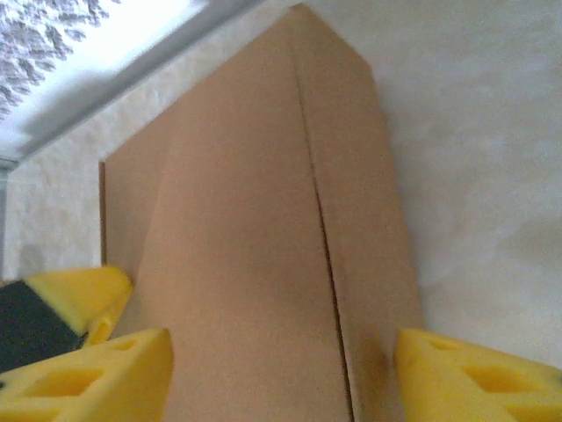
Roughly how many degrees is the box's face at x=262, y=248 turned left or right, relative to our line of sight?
left by 42°
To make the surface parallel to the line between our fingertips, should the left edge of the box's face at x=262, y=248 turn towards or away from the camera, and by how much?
turn it towards the camera by 39°
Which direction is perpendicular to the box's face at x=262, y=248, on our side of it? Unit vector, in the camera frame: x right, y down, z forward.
(-0.63, -0.08, -0.77)
